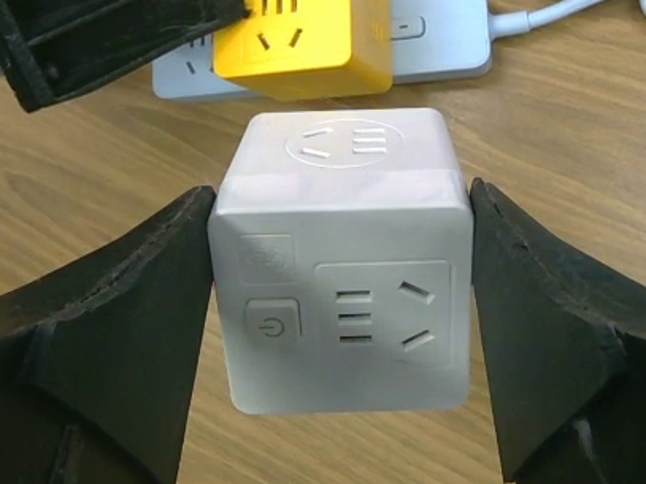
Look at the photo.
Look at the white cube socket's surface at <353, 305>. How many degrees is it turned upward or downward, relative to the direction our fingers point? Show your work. Normal (right, down, forward): x=-0.08, y=0.47, z=-0.88
Fingers: x=0.03, y=-0.88, z=0.48
Result: Upward by 33 deg.
